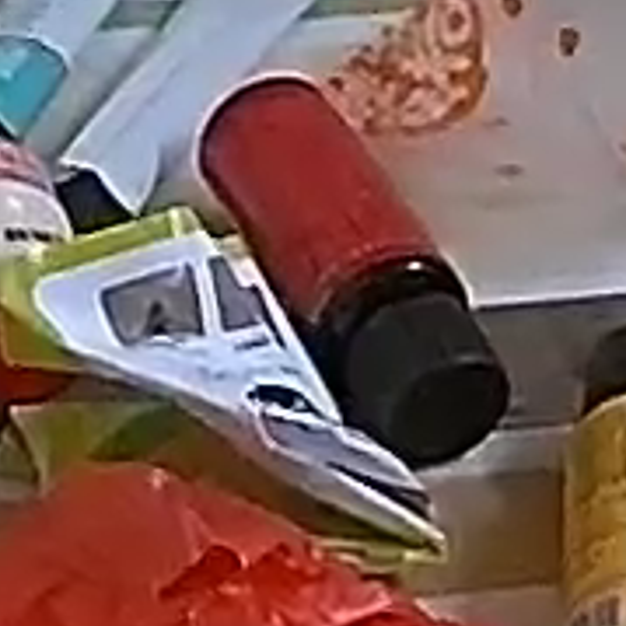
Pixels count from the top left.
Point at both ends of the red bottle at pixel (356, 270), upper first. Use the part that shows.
(245, 86) and (466, 454)
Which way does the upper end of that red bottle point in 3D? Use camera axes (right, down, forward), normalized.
x=-0.36, y=-0.64, z=0.68
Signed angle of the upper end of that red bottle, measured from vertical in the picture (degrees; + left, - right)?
31
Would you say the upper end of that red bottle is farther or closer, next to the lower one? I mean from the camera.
farther
